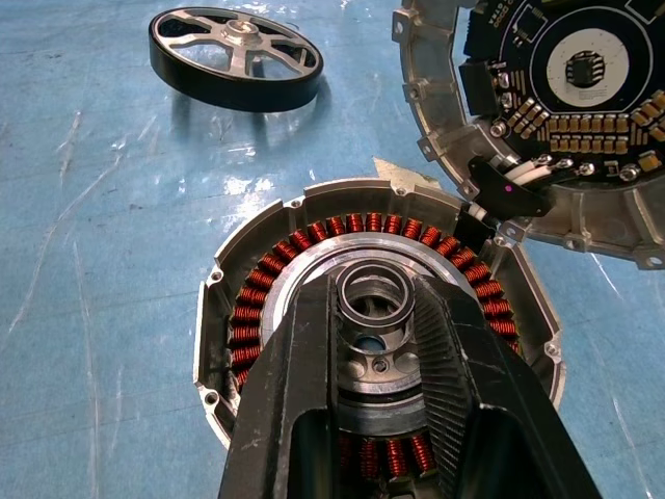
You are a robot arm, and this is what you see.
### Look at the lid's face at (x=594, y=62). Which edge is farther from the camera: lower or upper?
The lower edge.

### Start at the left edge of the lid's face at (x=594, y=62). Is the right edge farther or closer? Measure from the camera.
Closer.

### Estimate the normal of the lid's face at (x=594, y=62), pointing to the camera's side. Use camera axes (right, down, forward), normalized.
(-0.68, 0.46, -0.57)

